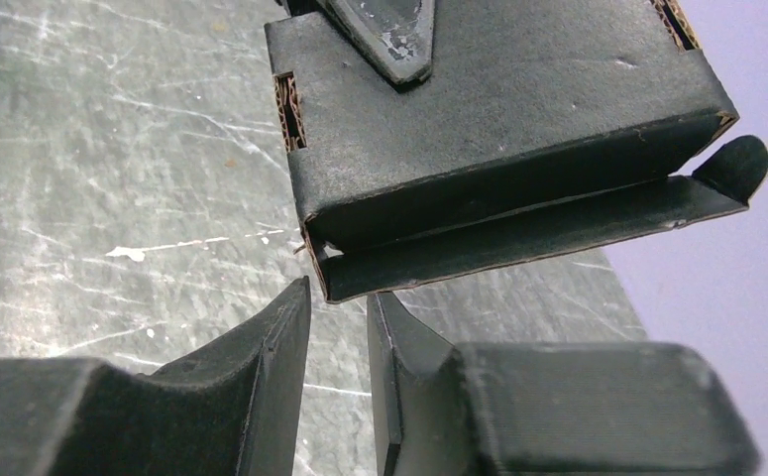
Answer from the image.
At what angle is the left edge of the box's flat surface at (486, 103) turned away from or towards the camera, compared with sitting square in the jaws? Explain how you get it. Normal (right, down, forward): (-0.07, -0.31, -0.95)
Line between the fingertips: (1.00, 0.00, 0.06)
Result: 7° away from the camera.
